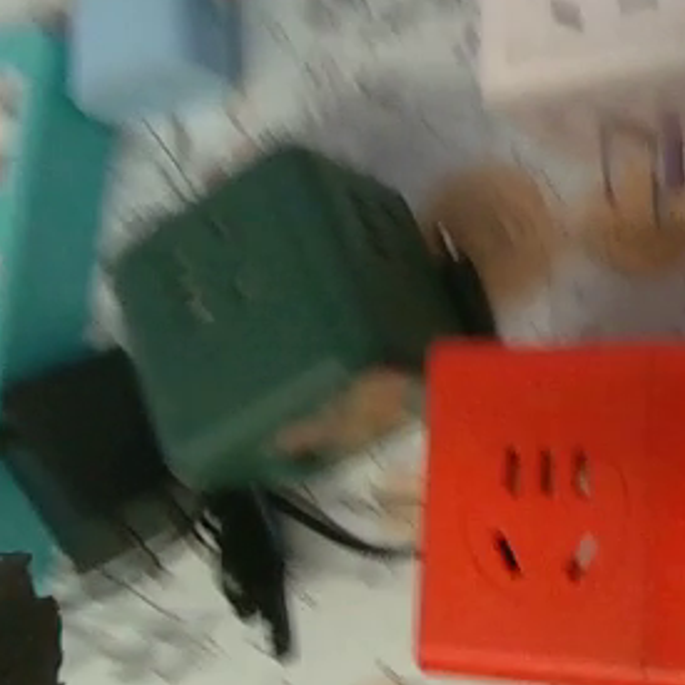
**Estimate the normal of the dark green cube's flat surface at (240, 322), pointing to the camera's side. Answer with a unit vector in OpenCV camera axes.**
(-0.50, -0.15, -0.86)

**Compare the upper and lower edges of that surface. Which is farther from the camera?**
The upper edge.

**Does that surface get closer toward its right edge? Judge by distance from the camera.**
Yes.

